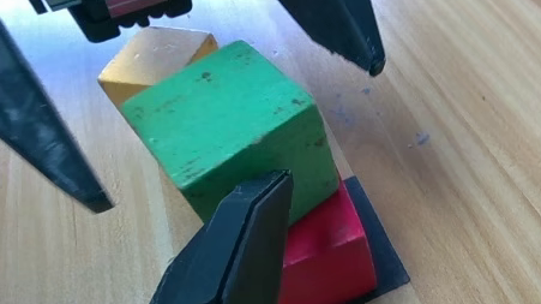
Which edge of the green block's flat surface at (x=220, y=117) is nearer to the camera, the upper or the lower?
Lower
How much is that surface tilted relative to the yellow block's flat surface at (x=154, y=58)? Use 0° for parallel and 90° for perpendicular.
2°
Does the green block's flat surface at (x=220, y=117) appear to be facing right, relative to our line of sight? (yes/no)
No
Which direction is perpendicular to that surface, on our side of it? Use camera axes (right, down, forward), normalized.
x=-0.25, y=-0.65, z=-0.72
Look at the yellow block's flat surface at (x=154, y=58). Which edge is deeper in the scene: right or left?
Left
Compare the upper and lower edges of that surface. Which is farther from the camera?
Upper
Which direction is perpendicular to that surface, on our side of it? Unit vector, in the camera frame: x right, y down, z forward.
x=-0.28, y=-0.63, z=-0.73
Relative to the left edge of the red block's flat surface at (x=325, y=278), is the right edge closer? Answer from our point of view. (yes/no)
No
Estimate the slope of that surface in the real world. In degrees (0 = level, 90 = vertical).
89°
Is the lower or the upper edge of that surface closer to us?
Upper
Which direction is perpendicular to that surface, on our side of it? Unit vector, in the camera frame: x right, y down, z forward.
x=0.22, y=0.66, z=-0.72
